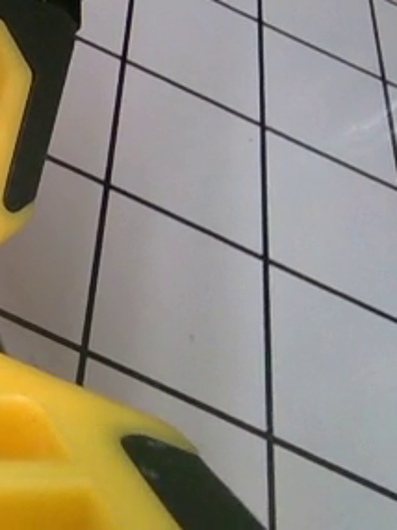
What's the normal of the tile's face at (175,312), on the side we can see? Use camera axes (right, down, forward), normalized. x=0.62, y=-0.37, z=-0.69
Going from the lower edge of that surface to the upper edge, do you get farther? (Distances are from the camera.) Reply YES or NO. YES
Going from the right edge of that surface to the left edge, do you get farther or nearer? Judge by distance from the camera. nearer
